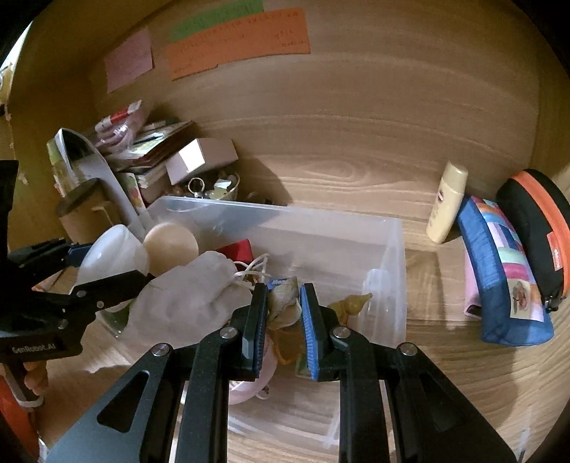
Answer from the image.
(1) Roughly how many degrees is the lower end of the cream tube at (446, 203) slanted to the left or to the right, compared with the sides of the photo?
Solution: left by 16 degrees
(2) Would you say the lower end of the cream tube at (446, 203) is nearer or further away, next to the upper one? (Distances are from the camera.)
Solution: further away
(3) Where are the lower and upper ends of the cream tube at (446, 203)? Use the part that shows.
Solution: (433, 242) and (456, 163)
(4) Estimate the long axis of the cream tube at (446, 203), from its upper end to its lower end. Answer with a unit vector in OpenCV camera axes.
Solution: (0.12, 0.78, 0.62)
